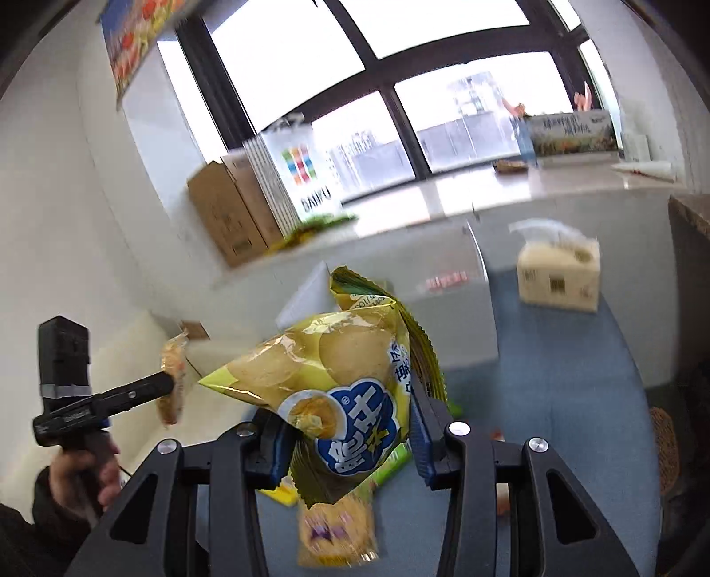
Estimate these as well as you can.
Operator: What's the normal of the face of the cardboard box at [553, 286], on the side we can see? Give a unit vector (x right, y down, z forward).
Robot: x=-0.67, y=0.53, z=-0.52
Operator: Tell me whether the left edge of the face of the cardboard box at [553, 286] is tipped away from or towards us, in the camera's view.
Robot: away
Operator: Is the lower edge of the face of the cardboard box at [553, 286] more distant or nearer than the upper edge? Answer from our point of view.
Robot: more distant
